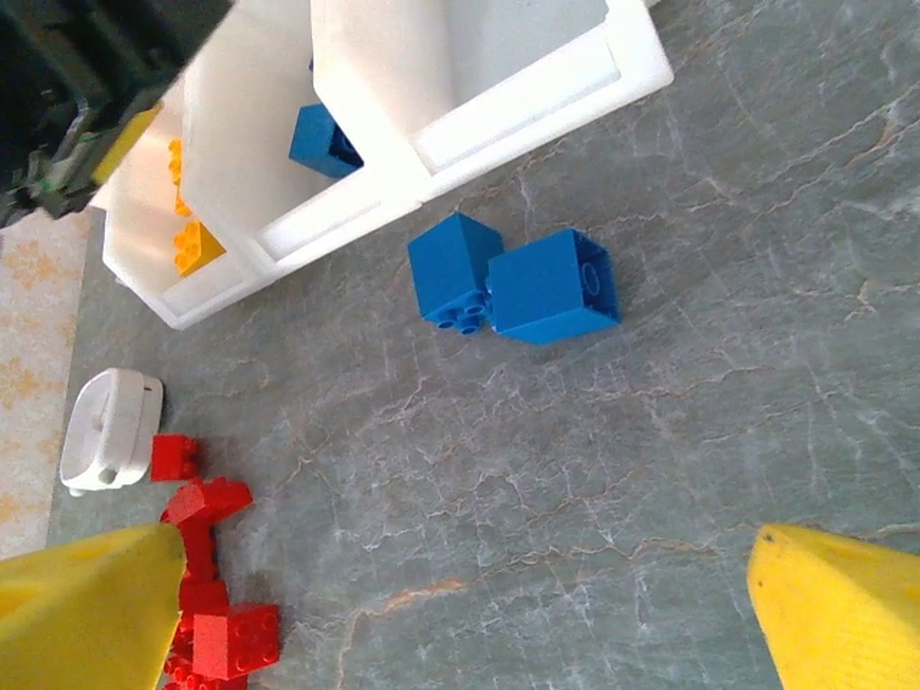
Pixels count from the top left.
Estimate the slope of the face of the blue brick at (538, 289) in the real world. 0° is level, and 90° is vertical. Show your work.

Normal (right, down, forward): x=-0.63, y=-0.14, z=-0.76
Up: x=-0.63, y=-0.14, z=-0.76
Result: 0 degrees.

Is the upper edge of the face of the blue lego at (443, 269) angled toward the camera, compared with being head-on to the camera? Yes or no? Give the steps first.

Normal (right, down, forward): x=-0.63, y=-0.13, z=-0.76
Result: No.

